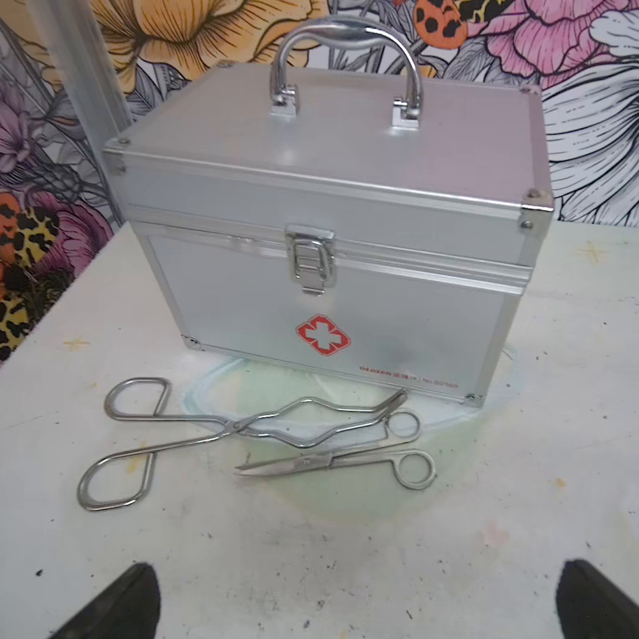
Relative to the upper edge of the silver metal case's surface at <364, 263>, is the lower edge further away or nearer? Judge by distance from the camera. further away
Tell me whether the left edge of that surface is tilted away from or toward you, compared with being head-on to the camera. away
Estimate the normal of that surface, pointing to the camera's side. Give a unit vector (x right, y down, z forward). x=-0.31, y=0.67, z=-0.68
